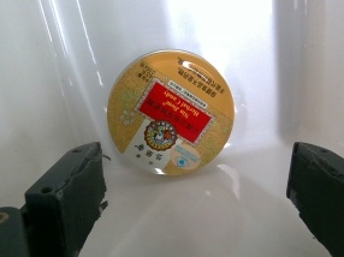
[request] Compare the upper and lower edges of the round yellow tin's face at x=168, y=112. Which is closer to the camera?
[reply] the upper edge
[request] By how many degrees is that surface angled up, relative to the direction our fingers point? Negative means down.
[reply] -2
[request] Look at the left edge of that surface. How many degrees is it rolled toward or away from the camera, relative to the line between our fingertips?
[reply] 3° toward the camera
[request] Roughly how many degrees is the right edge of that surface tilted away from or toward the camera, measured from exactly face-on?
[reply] 2° away from the camera
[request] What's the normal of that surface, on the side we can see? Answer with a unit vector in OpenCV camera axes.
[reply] [0.05, 0.29, -0.96]
